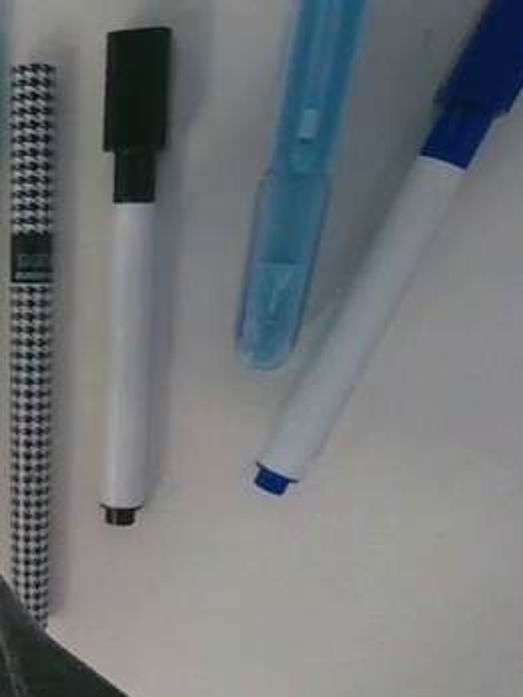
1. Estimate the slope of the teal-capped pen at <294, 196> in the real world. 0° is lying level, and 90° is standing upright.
7 degrees
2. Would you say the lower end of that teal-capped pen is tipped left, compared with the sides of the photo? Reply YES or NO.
YES
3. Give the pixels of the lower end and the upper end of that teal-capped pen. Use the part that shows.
<257, 367> and <336, 0>
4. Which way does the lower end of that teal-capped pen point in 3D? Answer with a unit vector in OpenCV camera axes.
(-0.18, 0.96, 0.21)
